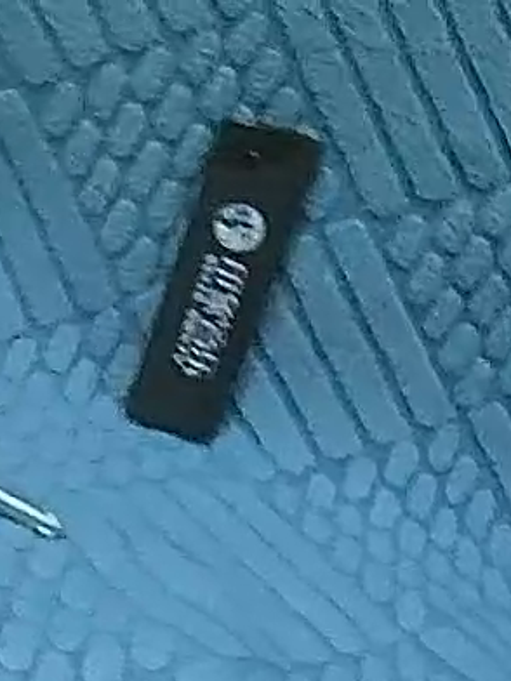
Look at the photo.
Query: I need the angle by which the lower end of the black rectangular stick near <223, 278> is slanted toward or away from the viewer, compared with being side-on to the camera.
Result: away by 6 deg
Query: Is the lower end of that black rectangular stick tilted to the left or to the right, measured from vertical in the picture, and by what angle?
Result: left by 20 deg
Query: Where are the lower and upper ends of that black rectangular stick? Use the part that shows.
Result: <168, 435> and <280, 125>
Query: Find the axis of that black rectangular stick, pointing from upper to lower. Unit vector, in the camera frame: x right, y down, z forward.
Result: (-0.32, 0.94, 0.14)
